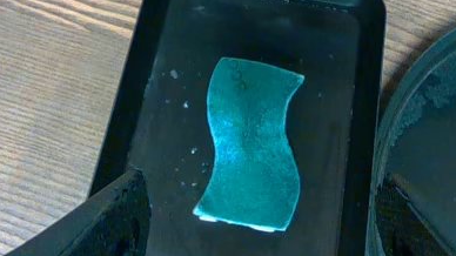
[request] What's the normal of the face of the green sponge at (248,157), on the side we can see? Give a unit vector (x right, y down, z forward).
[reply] x=-0.06, y=-0.13, z=-0.99
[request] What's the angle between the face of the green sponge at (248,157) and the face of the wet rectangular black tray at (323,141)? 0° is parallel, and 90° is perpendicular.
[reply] 2 degrees.
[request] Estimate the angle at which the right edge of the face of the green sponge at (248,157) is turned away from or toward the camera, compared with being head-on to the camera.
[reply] 0 degrees.
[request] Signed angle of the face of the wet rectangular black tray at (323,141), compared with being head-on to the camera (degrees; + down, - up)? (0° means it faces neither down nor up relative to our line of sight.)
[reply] -5
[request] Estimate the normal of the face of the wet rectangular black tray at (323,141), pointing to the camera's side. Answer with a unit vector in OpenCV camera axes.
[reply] x=-0.03, y=-0.11, z=-0.99
